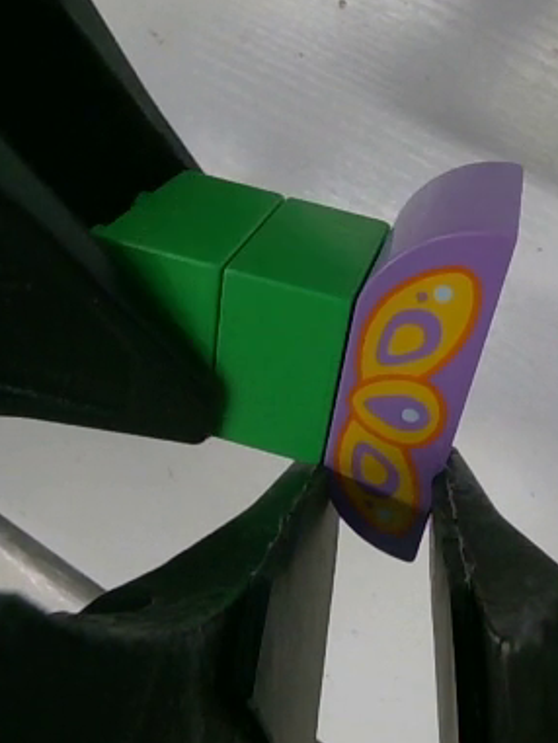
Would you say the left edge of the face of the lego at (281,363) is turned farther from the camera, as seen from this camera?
Yes.
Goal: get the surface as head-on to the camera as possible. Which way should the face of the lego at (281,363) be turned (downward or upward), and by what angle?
Turn it 31 deg up.
